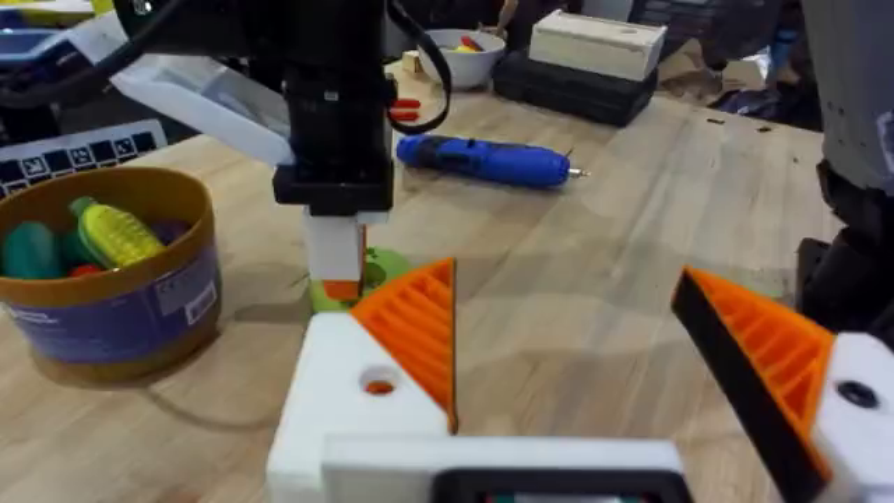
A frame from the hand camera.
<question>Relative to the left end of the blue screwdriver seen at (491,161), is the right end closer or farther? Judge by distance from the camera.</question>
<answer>Closer.</answer>
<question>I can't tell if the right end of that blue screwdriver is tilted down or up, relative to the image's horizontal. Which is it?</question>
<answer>Down.</answer>
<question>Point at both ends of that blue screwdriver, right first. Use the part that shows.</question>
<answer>(587,176) and (397,146)</answer>
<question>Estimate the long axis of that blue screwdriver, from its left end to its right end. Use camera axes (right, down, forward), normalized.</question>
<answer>x=0.96, y=0.19, z=-0.21</answer>
